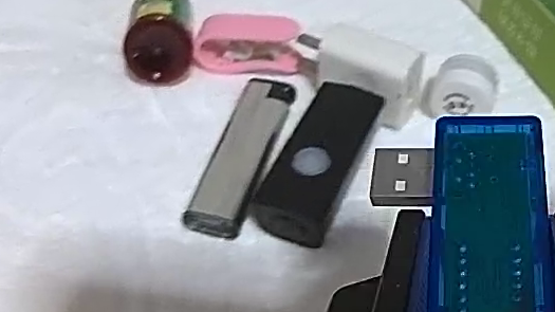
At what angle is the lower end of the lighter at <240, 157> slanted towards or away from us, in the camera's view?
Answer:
towards us by 39°
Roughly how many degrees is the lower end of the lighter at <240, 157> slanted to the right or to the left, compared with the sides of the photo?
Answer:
to the left by 25°
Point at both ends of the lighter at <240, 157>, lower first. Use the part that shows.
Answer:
<204, 237> and <278, 78>
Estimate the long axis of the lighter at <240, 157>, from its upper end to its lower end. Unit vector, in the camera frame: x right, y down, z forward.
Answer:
[-0.30, 0.70, -0.64]
